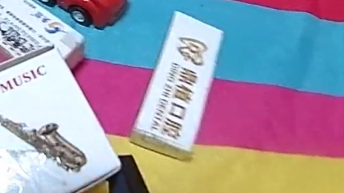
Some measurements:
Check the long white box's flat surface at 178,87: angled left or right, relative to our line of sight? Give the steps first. Normal (right, down, forward): [0.31, -0.43, -0.85]
Result: right
